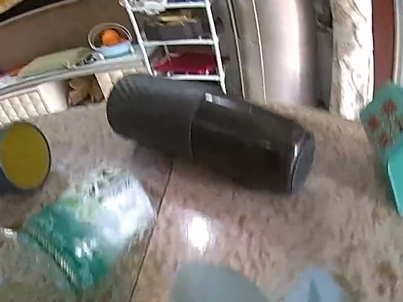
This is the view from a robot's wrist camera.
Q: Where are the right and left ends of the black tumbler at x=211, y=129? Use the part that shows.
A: x=308, y=174 and x=107, y=100
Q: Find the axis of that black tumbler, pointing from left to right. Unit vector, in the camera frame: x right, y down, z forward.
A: x=0.85, y=0.33, z=-0.41
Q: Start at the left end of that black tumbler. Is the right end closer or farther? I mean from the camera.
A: Closer.
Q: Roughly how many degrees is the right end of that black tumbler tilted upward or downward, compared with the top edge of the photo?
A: Down by 20°.
